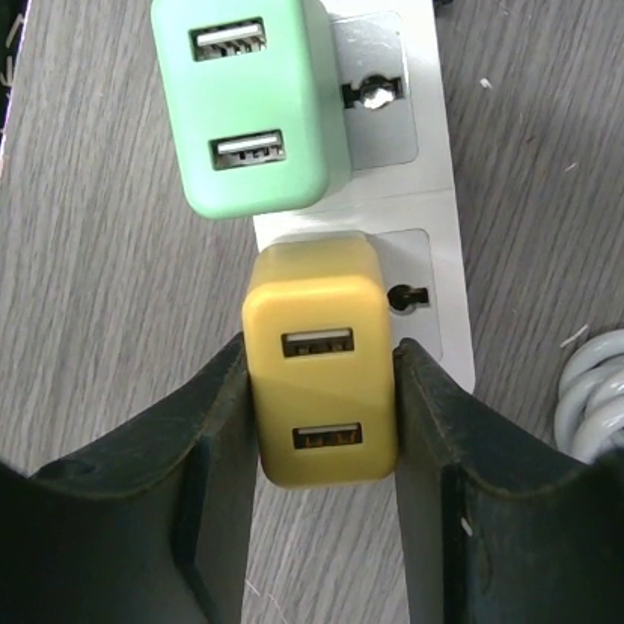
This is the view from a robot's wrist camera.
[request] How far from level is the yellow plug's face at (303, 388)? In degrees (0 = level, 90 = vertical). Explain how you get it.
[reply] Normal (right, down, forward): x=-0.05, y=0.32, z=-0.95
Up: x=-0.09, y=0.26, z=-0.96
Result: 4 degrees
